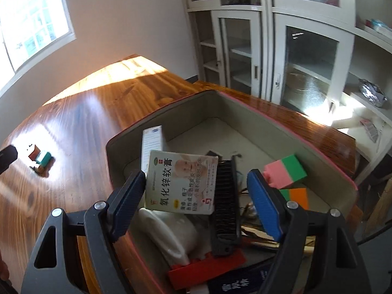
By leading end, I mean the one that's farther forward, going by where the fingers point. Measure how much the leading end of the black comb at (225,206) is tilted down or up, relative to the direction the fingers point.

23° up

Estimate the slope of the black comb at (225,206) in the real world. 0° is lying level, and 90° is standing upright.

7°

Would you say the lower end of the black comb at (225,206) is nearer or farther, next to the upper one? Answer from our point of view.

Nearer

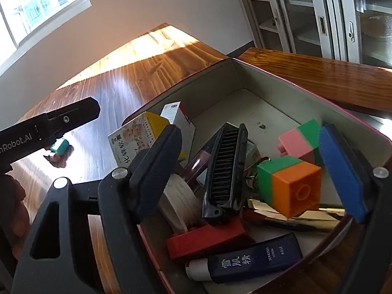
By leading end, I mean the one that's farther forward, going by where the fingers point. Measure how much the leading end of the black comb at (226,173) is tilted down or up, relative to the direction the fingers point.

13° up

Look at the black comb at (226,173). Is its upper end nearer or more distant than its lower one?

More distant

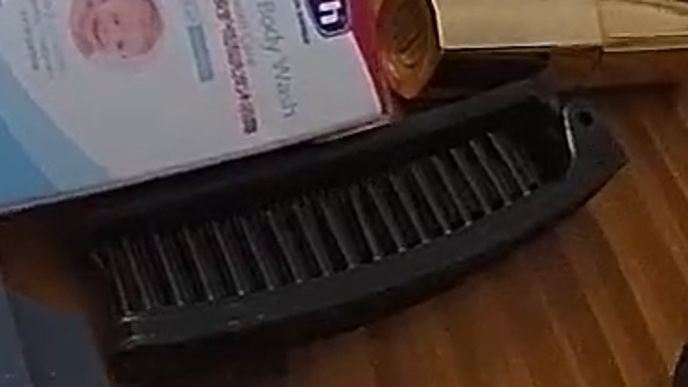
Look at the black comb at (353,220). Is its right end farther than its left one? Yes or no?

Yes

